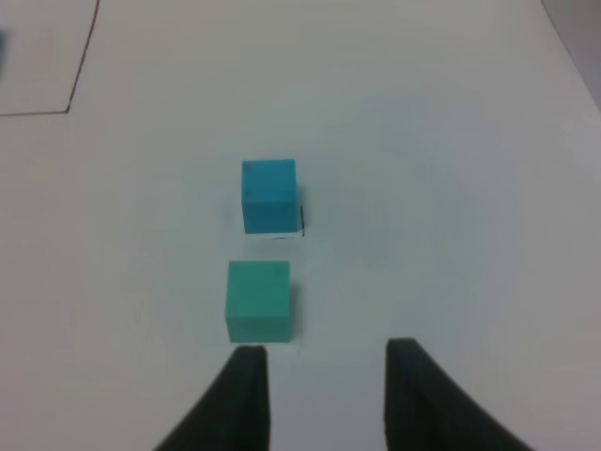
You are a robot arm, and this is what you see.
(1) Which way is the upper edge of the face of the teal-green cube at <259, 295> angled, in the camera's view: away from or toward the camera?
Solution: away
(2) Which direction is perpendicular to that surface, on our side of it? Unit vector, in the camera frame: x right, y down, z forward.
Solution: (0.04, -0.57, -0.82)
